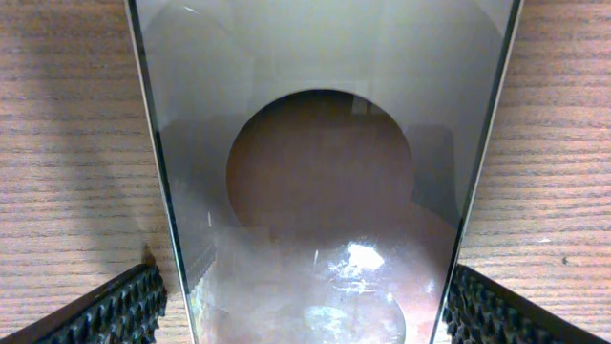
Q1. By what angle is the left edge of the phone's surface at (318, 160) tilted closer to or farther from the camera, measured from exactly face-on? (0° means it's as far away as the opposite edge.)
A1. Closer to the camera by 4 degrees.

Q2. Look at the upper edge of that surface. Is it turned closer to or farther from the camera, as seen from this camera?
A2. Closer to the camera.

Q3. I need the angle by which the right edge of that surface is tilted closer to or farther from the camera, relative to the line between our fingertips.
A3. Farther from the camera by 2 degrees.

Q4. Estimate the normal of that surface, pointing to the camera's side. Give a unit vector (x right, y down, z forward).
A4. (0.03, 0.37, -0.93)

